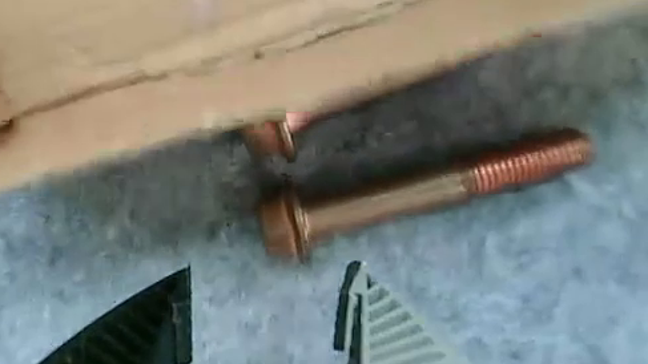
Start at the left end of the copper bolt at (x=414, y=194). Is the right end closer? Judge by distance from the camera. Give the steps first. Ends: right (x=592, y=146); left (x=262, y=236)
Axis, left to right (right, down, forward): [0.95, -0.26, 0.18]
Result: no
